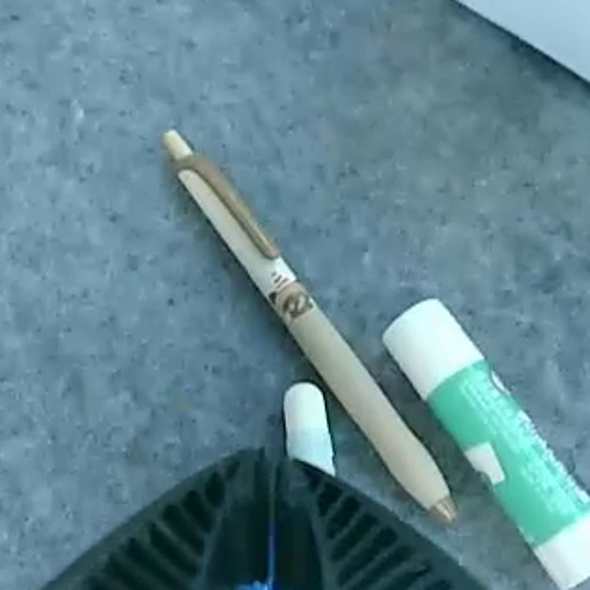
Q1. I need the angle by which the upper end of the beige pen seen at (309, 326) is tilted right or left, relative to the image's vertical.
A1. 37 deg left

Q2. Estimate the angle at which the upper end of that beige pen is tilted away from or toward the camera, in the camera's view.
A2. 17 deg away

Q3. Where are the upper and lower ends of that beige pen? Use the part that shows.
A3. (165, 132) and (452, 520)

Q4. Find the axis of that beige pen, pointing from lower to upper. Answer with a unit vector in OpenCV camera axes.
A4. [-0.57, -0.76, 0.31]

